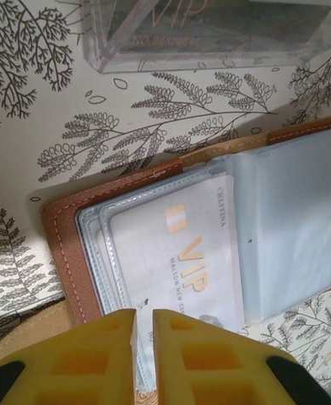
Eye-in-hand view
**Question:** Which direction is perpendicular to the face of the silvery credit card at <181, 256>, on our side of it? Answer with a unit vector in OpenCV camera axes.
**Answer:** (0.47, 0.32, -0.83)

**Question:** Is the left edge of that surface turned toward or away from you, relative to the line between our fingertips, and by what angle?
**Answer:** toward by 24 degrees

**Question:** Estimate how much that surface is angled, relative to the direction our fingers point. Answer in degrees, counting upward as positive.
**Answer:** 5

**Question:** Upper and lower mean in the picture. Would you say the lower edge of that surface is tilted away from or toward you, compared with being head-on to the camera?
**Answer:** away

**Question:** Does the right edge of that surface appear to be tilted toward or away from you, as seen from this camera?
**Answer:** away

